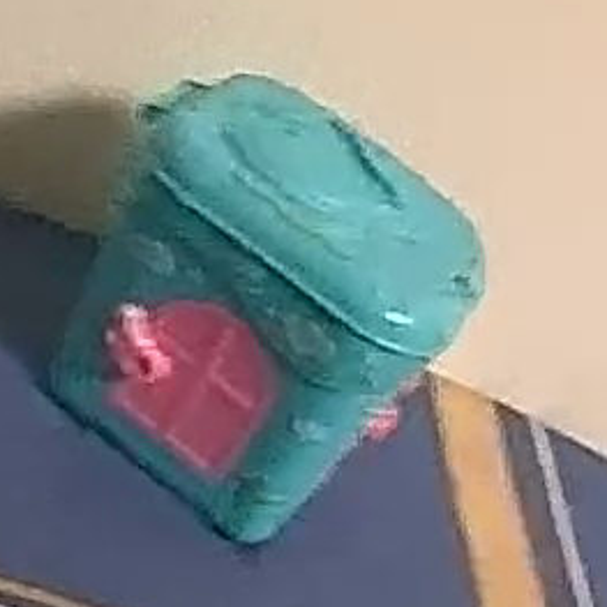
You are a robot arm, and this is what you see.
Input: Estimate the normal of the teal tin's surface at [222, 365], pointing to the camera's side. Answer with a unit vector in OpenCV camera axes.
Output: [-0.37, 0.40, -0.84]
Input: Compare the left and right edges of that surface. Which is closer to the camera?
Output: Right
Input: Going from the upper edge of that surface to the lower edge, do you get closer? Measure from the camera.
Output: No
